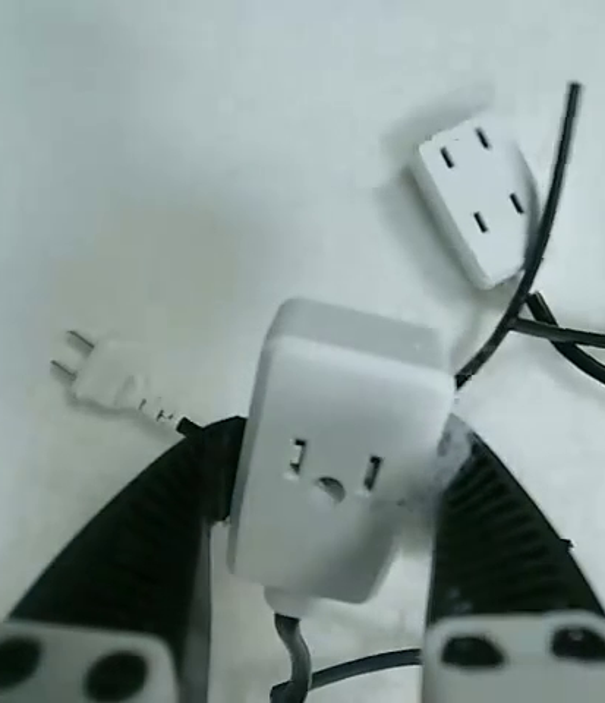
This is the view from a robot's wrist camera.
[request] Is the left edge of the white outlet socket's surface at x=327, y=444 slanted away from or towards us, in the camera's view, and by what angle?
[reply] 7 degrees away from us
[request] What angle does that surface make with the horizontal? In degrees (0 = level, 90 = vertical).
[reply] 24 degrees
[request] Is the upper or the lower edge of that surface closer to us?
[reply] the upper edge
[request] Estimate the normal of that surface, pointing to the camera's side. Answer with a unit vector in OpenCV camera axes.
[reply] (-0.15, 0.38, -0.91)
